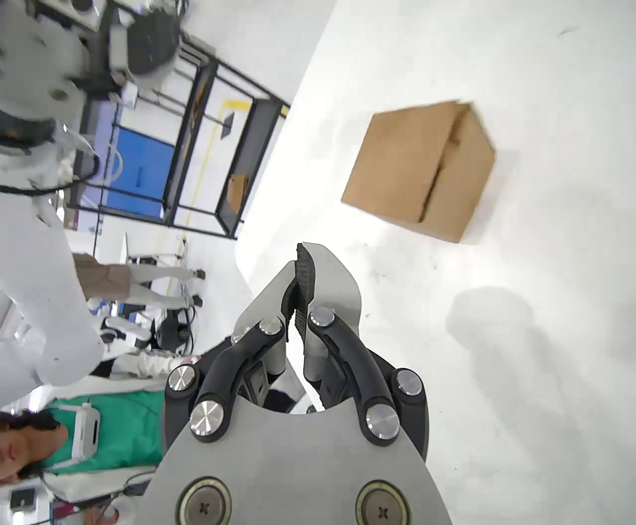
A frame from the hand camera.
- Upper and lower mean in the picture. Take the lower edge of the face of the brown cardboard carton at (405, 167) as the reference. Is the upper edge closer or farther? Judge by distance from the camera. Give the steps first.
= Normal (right, down, forward): [-0.74, -0.10, -0.66]
Result: Farther.
